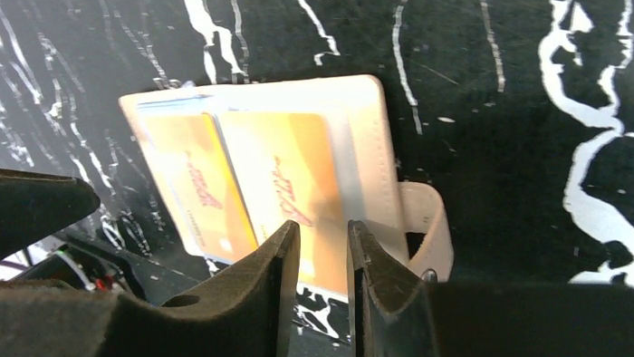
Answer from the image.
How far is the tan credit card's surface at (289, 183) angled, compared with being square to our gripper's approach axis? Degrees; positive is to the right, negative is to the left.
-32

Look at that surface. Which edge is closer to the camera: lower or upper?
upper

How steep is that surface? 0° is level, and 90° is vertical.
2°

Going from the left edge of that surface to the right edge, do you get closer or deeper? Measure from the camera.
closer

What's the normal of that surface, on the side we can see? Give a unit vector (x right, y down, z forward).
[-0.55, 0.45, -0.71]

